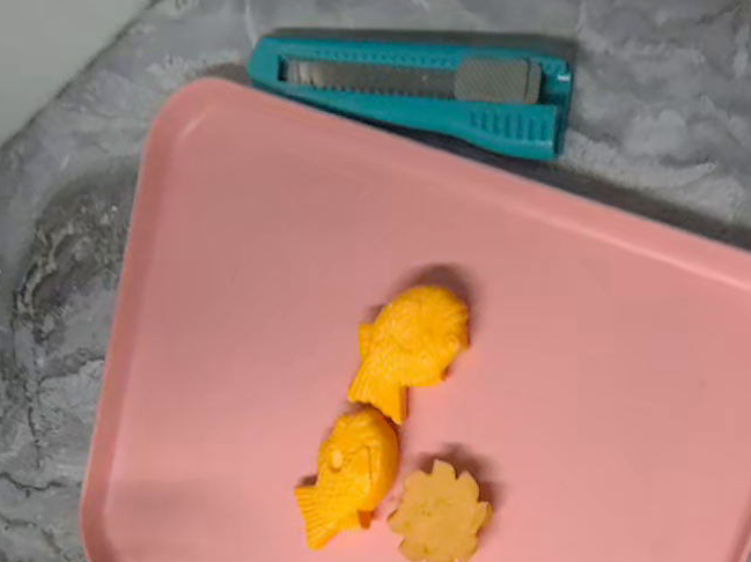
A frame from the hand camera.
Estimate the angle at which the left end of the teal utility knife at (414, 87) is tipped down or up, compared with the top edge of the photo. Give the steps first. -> Ends: left (247, 60); right (569, 112)
Result: 9° up.
